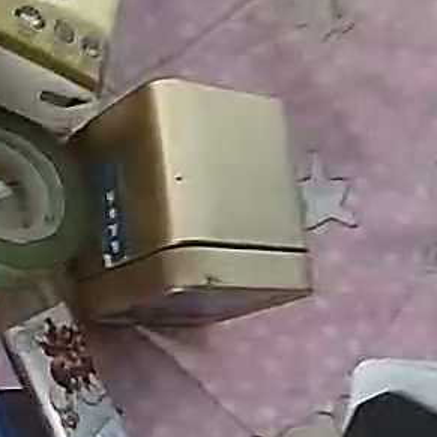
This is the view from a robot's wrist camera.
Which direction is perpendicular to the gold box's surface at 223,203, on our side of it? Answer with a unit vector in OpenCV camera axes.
x=0.61, y=-0.28, z=-0.74
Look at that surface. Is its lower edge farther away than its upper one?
No
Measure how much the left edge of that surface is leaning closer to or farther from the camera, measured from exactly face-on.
40° closer to the camera
